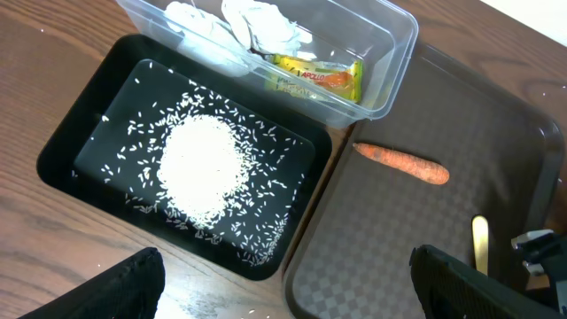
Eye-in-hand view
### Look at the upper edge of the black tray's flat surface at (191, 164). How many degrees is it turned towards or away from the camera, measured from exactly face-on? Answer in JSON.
{"direction": "away", "degrees": 7}

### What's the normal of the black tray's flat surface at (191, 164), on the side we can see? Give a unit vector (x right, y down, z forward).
(0.15, -0.14, -0.98)

